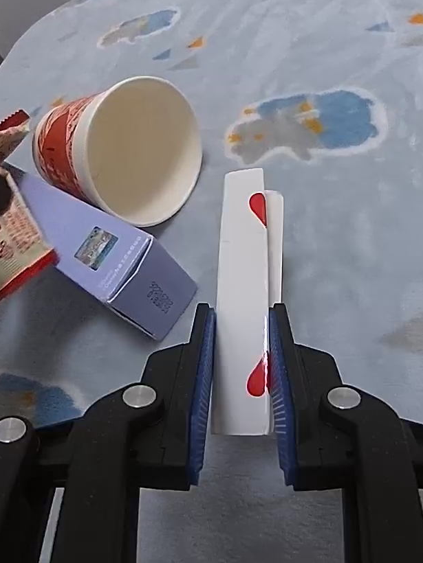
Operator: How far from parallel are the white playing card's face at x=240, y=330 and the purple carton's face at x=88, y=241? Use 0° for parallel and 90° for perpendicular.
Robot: 12 deg
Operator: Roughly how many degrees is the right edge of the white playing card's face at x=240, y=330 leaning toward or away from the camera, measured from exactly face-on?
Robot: 7 deg toward
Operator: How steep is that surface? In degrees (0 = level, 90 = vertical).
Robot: 13 deg
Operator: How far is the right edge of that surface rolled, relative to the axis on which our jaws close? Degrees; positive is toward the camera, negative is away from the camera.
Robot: 7
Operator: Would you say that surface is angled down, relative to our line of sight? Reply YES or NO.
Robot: NO
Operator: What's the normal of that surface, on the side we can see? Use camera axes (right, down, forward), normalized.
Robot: x=-0.18, y=-0.33, z=-0.92
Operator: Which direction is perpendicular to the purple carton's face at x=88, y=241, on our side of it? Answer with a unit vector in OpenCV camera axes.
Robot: x=-0.36, y=-0.41, z=-0.84
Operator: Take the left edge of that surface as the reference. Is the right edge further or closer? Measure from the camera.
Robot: Closer
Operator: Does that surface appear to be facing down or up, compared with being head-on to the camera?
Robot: Up
